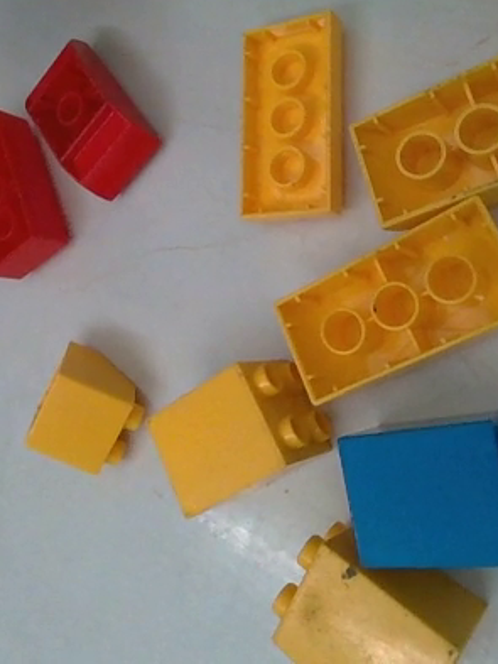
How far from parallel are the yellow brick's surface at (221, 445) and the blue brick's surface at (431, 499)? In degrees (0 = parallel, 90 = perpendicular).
1°

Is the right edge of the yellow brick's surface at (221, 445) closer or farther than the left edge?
closer

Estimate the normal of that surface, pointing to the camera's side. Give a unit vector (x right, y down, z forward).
x=-0.49, y=-0.01, z=-0.87

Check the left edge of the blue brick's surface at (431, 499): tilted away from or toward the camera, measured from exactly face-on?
away

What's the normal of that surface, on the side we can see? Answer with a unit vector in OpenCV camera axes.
x=-0.49, y=-0.02, z=-0.87

